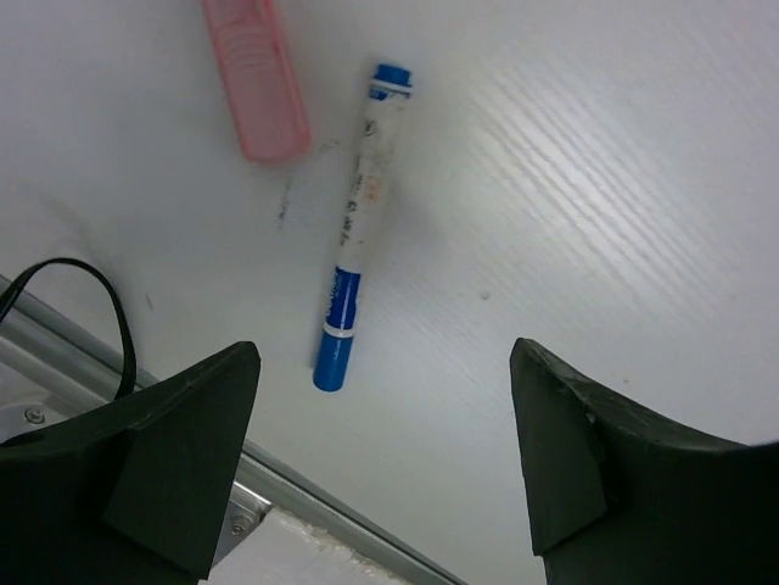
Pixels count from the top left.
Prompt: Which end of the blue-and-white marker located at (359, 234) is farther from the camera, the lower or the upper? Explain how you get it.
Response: Ends: upper (394, 66); lower (325, 391)
Axis, lower to upper (right, down, forward): [0.23, -0.90, -0.38]
Result: the lower end

